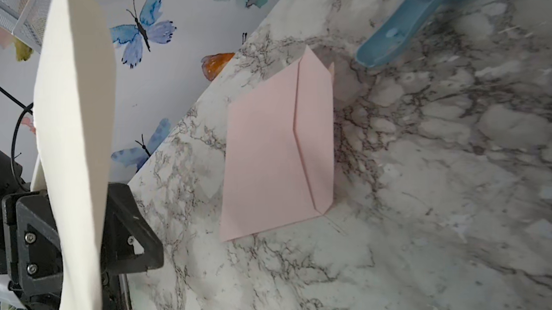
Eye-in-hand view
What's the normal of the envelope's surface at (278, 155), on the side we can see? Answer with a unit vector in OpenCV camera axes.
[-0.56, -0.53, -0.64]
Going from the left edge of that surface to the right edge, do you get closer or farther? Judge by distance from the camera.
closer
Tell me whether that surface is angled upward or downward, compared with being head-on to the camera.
up
